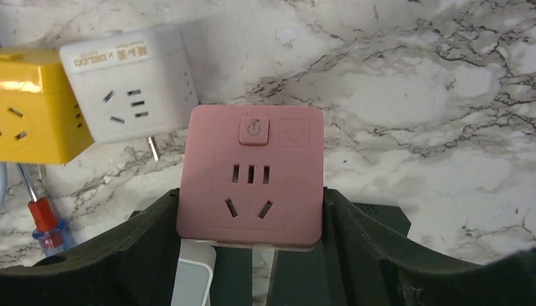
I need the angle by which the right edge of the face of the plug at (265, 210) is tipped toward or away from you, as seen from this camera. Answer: toward me by 4 degrees
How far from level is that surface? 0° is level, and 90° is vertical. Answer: 38 degrees
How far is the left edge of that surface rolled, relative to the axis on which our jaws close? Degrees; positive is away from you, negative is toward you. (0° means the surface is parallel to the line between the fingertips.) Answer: 2
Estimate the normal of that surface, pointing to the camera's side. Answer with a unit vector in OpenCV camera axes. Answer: (-0.06, -0.27, -0.96)
